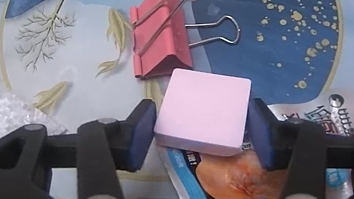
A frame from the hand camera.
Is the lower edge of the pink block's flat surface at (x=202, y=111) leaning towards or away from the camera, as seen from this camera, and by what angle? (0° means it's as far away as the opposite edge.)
32° towards the camera
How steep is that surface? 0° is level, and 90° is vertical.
13°
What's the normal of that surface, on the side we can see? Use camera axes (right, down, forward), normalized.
x=-0.03, y=-0.55, z=-0.83
